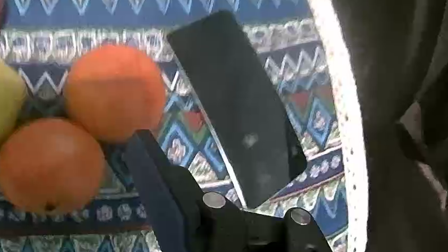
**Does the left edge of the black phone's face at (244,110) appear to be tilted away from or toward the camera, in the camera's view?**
toward

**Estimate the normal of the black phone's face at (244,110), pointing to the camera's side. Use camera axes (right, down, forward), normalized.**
[0.41, -0.19, -0.89]

